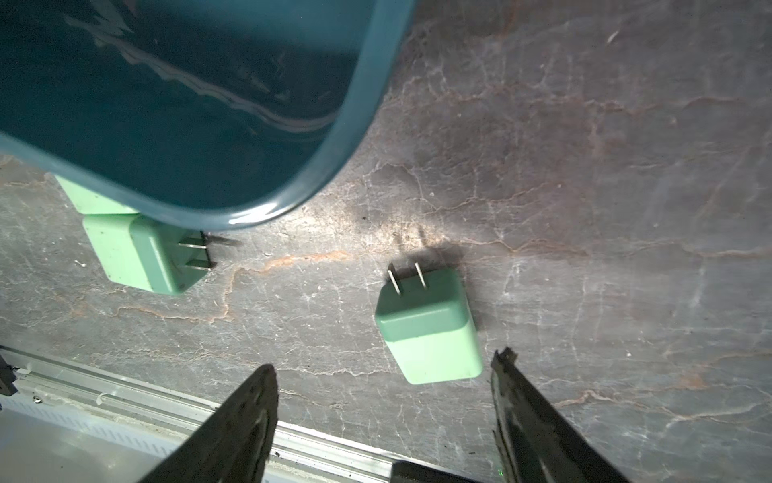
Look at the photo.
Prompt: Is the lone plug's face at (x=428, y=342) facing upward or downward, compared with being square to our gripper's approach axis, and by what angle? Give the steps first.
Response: Normal (right, down, forward): [-0.13, 0.45, -0.88]
Fingers: [-0.01, -0.46, 0.89]
Result: 0 deg

